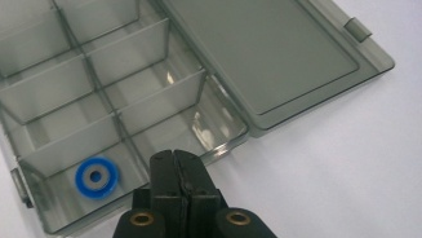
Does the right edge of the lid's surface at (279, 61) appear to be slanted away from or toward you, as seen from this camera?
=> Away
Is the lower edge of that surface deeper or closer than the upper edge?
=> Closer
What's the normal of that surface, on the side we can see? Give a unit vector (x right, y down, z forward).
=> x=0.17, y=-0.45, z=-0.88
